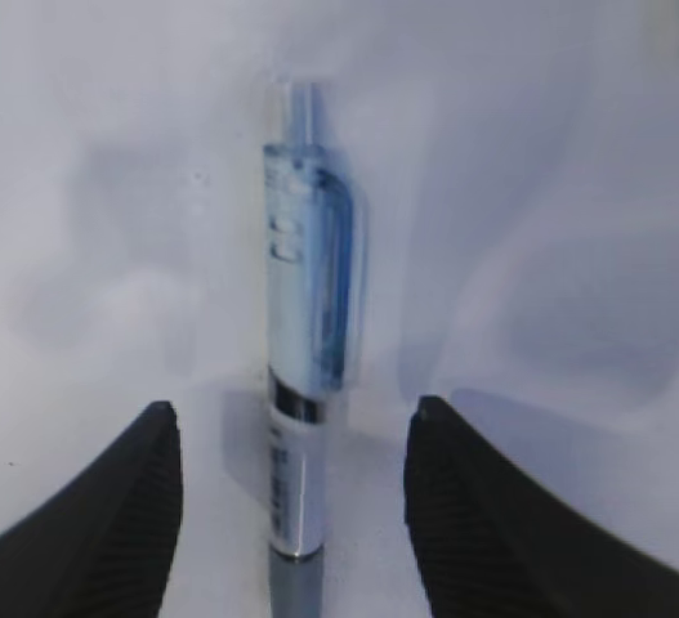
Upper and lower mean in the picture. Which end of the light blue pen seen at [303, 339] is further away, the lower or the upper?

the lower end

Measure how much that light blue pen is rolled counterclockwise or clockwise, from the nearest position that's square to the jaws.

clockwise by 1°

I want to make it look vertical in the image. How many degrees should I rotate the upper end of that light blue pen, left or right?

turn it left by 1°

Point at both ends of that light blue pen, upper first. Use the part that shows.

[309, 83] and [297, 617]

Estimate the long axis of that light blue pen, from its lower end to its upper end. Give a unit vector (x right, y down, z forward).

x=0.04, y=-0.94, z=-0.34

